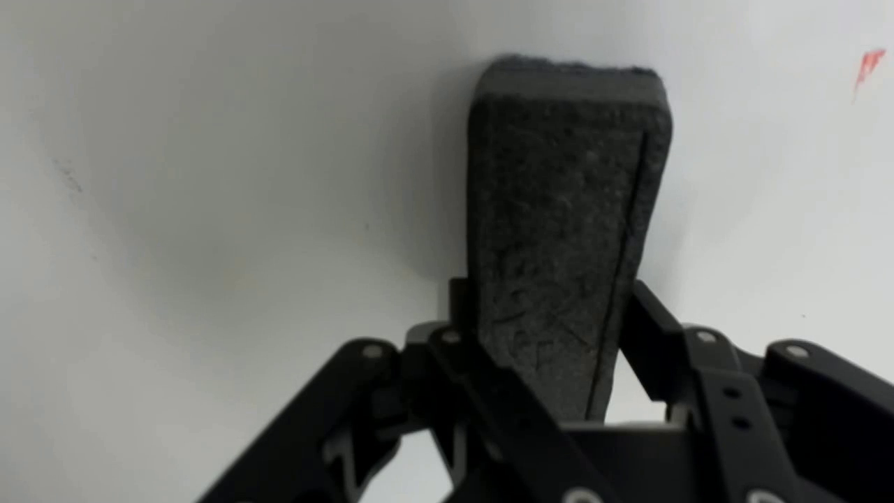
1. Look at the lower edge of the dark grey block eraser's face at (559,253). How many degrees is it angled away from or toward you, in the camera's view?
24° away
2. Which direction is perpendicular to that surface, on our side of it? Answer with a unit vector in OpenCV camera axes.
[-0.10, 0.40, -0.91]
